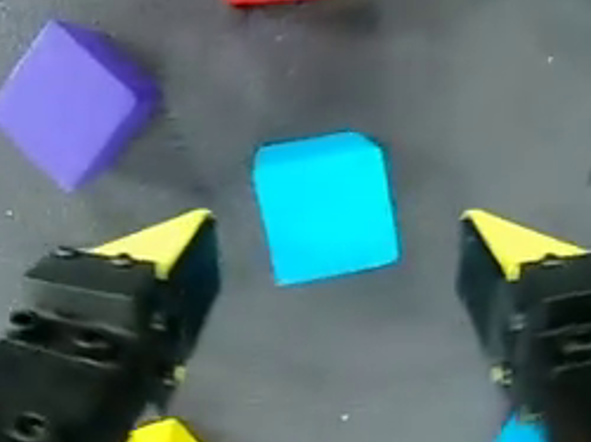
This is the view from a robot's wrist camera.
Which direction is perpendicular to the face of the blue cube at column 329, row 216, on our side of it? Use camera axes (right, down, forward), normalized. x=0.04, y=0.29, z=-0.95
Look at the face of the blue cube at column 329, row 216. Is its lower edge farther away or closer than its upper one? farther away
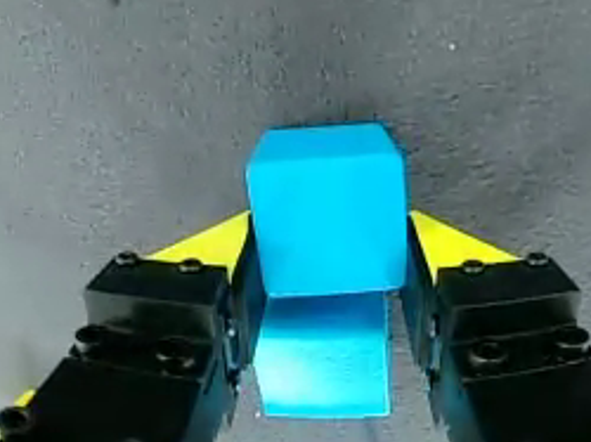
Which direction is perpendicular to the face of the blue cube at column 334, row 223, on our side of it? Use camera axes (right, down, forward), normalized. x=-0.09, y=0.36, z=-0.93
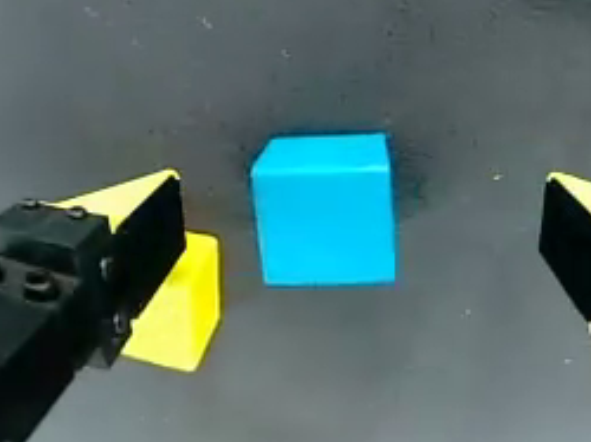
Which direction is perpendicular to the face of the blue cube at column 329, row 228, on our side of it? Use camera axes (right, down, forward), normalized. x=-0.10, y=0.33, z=-0.94
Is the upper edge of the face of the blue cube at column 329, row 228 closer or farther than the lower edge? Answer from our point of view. closer
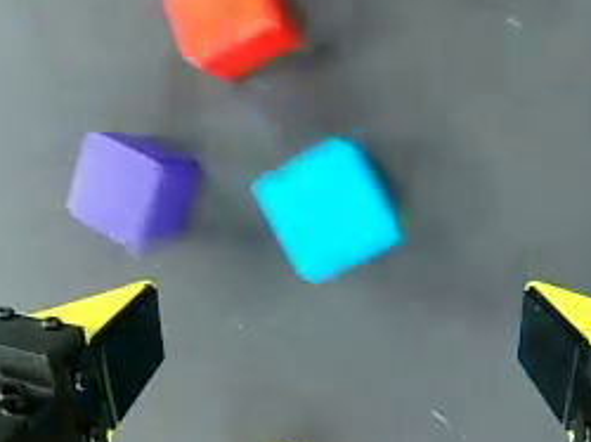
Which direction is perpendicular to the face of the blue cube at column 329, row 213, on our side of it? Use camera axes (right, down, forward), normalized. x=-0.24, y=0.13, z=-0.96
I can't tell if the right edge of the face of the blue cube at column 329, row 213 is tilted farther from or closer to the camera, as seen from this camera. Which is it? closer
